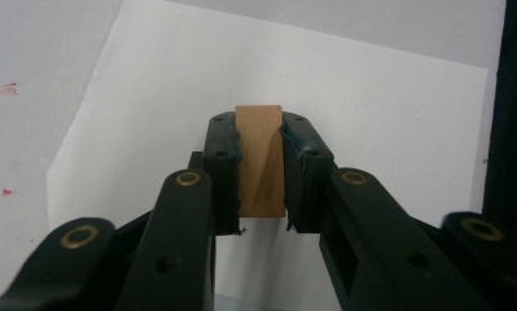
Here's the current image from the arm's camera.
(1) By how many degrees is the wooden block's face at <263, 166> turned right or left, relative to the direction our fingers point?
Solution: 1° left
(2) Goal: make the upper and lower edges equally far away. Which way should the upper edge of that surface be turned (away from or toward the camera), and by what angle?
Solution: turn it 4° away from the camera
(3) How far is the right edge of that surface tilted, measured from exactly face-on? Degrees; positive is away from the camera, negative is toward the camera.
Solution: 3
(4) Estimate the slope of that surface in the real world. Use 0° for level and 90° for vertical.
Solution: 9°
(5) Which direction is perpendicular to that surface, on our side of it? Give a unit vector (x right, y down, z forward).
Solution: [0.04, 0.03, -1.00]
